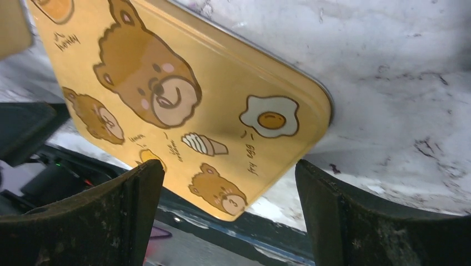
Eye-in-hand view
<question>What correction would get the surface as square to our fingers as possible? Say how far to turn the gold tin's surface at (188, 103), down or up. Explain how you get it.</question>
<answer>Normal (right, down, forward): (-0.42, 0.65, -0.63)
Fingers: (0.00, -0.76, 0.65)
Result: Turn it 4 deg down</answer>
